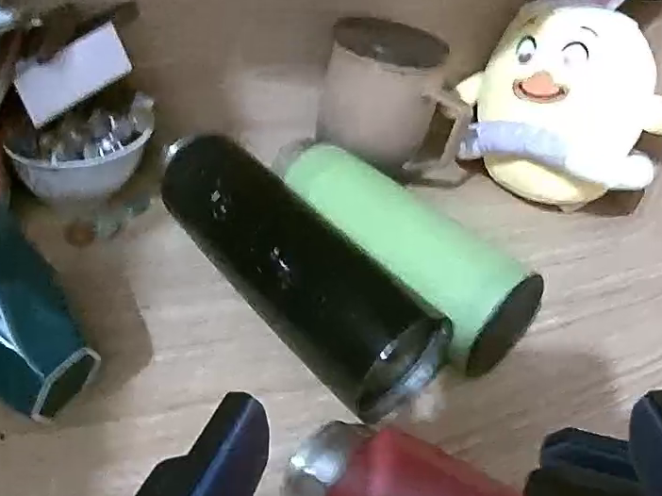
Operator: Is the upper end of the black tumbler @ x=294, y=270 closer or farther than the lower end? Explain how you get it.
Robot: Ends: upper x=179, y=140; lower x=416, y=395
Axis, lower to upper (right, down, forward): [-0.59, -0.57, 0.57]
Result: farther
